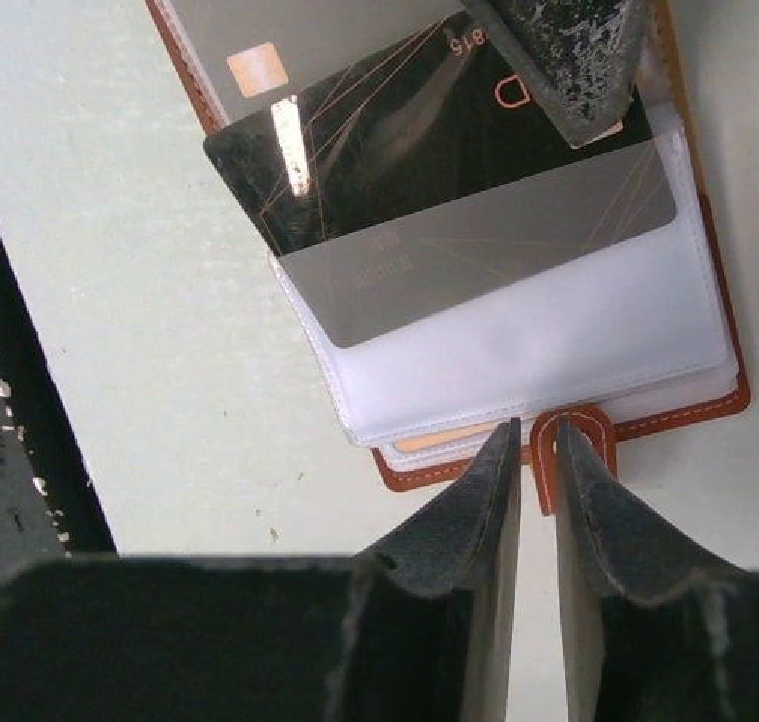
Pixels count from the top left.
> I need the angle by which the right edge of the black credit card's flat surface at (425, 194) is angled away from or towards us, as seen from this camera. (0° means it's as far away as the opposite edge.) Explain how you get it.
Normal (right, down, forward): [-0.24, 0.46, -0.86]
Result: Towards by 11 degrees
